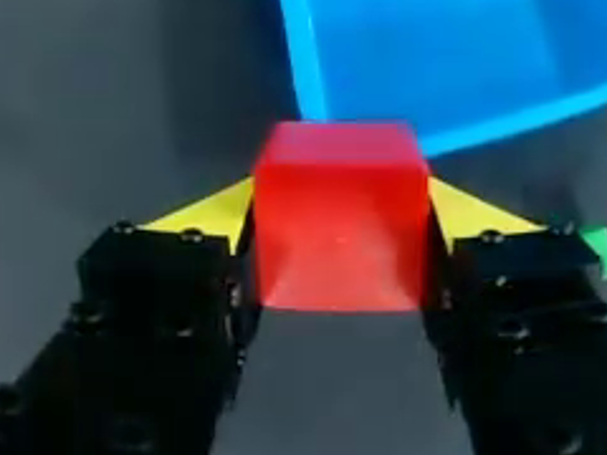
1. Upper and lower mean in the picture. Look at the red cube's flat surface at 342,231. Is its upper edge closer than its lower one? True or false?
True
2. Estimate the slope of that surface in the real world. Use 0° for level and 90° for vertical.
16°
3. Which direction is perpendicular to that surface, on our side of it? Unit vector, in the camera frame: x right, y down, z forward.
[-0.12, 0.34, -0.93]
